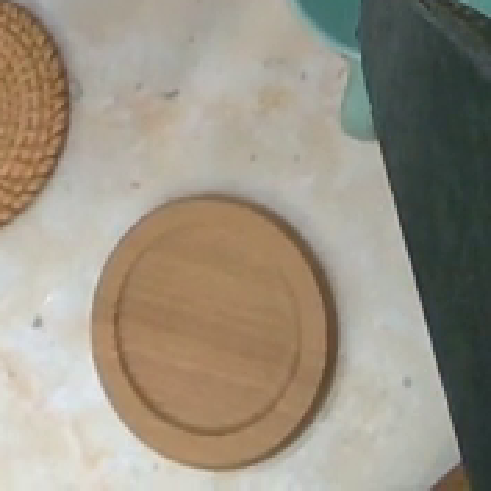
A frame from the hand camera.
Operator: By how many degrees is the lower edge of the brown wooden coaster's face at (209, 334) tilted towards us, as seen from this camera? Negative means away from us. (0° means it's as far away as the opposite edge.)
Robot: 0
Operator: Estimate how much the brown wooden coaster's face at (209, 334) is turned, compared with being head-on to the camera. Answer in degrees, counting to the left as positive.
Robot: 19
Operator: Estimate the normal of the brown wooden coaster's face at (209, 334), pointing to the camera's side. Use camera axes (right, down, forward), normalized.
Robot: (-0.29, -0.07, -0.95)
